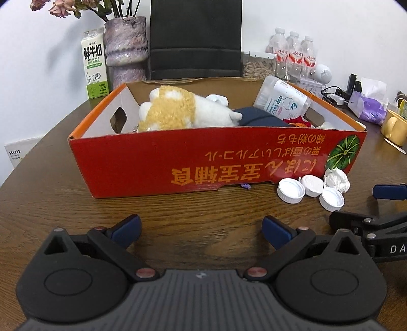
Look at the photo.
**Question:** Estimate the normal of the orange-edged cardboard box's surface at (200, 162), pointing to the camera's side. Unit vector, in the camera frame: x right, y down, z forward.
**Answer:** [0.14, 0.63, -0.76]

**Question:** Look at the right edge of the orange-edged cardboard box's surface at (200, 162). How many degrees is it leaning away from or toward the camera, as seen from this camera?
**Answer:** Away by 9 degrees.

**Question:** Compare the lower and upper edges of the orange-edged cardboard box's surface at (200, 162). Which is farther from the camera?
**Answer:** Lower.

